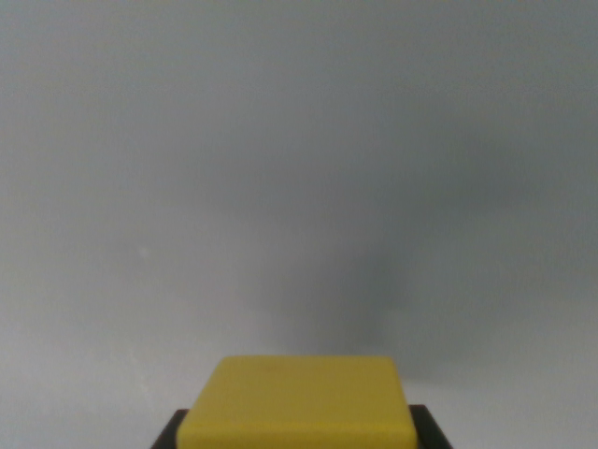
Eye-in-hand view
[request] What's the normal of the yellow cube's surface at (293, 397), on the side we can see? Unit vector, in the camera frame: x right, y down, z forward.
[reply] x=-0.02, y=-0.98, z=-0.18
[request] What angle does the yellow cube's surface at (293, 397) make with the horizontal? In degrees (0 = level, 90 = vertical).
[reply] 87°
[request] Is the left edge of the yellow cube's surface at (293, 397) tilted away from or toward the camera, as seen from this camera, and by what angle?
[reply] 2° away
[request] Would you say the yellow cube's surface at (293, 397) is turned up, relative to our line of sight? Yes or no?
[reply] Yes
